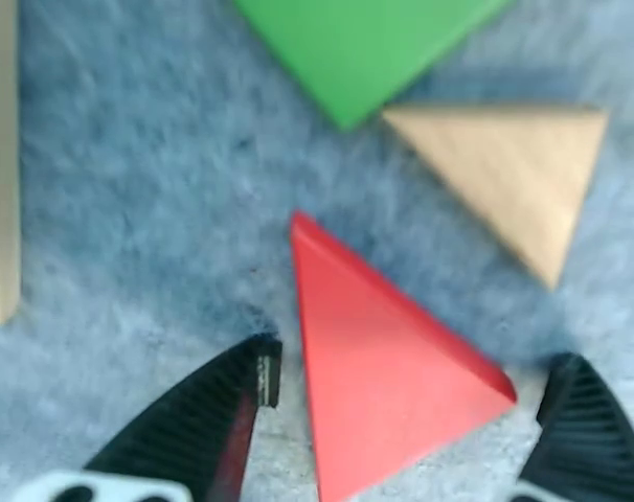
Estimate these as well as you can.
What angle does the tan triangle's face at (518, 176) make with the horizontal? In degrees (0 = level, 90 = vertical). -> 2°
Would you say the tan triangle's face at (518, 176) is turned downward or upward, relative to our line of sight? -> down
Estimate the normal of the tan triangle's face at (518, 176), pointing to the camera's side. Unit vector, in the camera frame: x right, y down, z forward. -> (-0.04, 0.52, -0.85)
